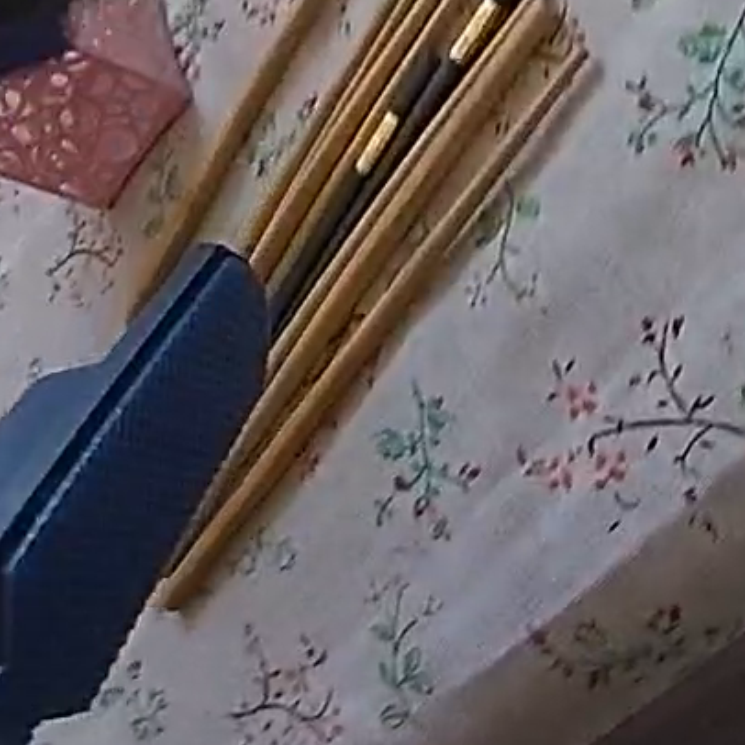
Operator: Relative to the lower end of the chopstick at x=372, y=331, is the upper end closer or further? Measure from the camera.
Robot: closer
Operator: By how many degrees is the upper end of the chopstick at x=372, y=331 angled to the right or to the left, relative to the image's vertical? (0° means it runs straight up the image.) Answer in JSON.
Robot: {"direction": "right", "degrees": 37}
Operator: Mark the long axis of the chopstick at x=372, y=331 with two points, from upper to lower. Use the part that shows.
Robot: x=587, y=50 and x=164, y=608
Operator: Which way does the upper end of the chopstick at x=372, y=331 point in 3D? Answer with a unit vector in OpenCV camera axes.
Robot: (0.56, -0.72, -0.41)
